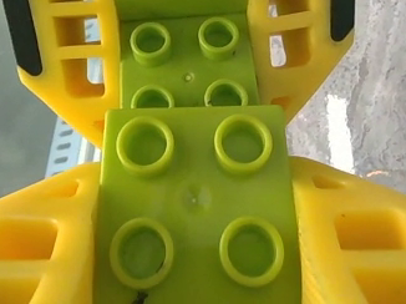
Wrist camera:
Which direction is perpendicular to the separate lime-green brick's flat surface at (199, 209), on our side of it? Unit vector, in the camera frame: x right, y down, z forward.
x=-0.02, y=-0.32, z=-0.95
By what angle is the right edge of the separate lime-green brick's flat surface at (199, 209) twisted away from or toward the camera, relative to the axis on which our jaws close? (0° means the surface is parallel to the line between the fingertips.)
Toward by 2°
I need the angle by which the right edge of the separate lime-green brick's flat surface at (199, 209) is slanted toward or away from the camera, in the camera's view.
Toward by 2°
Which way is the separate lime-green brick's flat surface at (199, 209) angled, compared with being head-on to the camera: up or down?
Up
